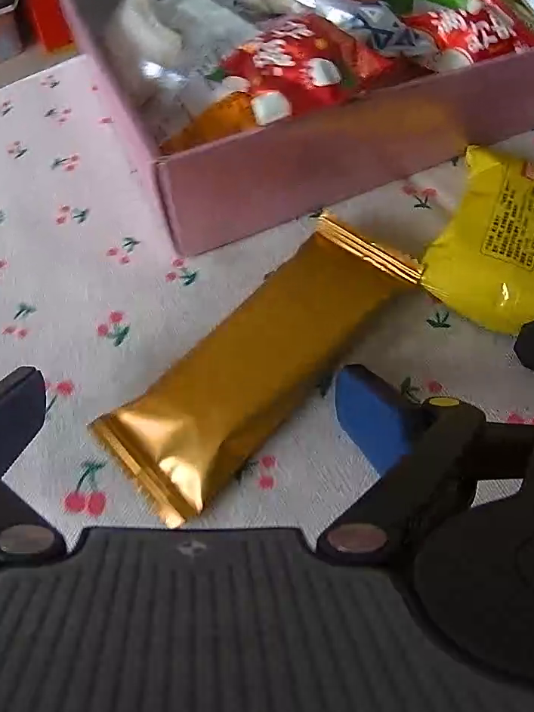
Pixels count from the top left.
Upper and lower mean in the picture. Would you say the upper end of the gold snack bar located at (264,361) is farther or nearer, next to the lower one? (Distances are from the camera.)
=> farther
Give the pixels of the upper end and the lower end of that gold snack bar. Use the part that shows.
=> (387,225) and (133,490)
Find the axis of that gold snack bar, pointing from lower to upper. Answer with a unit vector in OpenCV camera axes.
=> (0.64, -0.67, 0.39)
